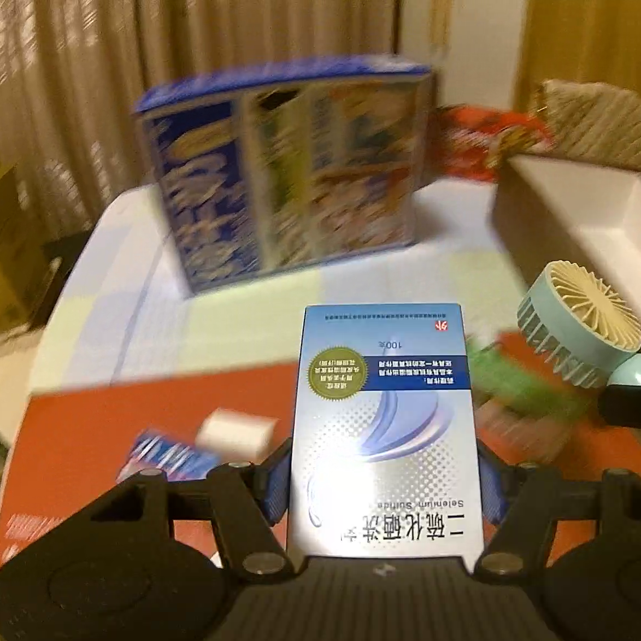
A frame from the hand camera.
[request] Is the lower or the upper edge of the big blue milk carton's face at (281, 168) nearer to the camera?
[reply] Upper.
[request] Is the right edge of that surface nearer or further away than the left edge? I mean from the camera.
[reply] Further away.
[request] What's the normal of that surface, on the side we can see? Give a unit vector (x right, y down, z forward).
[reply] (0.26, 0.67, -0.69)
